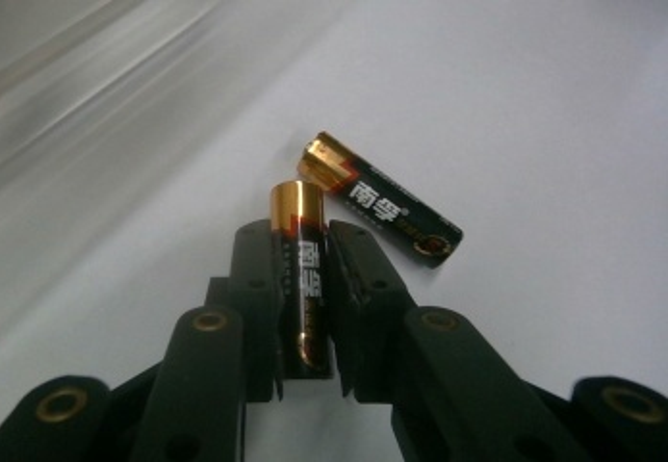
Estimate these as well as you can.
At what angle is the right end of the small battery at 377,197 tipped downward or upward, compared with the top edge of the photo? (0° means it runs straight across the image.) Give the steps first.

Ends: right 451,252; left 306,146
Result: 36 degrees down

